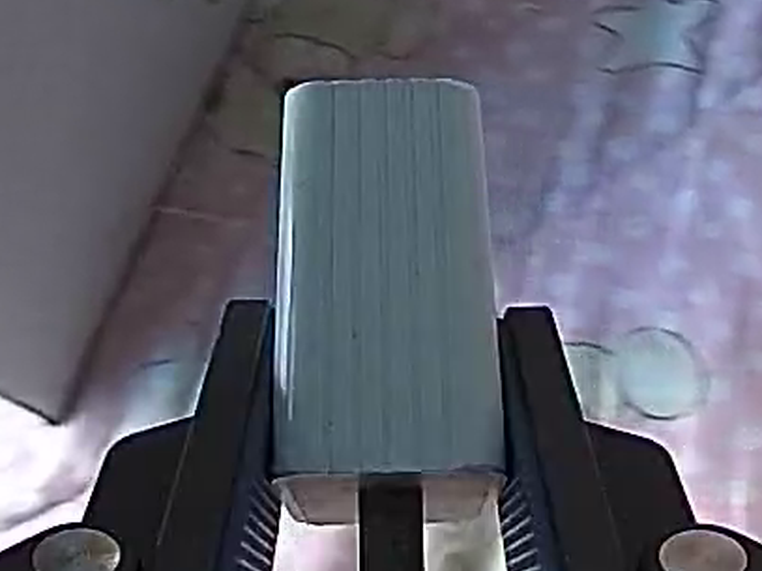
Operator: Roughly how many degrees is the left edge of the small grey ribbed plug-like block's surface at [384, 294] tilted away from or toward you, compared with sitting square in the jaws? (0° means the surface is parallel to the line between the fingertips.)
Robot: 1° away.
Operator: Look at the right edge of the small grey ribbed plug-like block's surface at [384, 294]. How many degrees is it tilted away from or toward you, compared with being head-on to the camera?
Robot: 1° toward.
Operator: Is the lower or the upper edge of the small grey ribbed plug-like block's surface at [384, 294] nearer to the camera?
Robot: Lower.
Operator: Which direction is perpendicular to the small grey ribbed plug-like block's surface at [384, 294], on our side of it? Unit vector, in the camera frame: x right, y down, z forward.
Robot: (-0.02, -0.38, -0.92)
